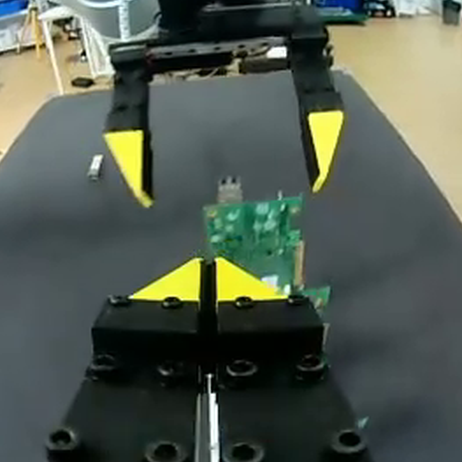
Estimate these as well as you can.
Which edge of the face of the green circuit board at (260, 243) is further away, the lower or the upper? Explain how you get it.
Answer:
Normal (right, down, forward): [0.08, 0.68, -0.73]
Result: lower
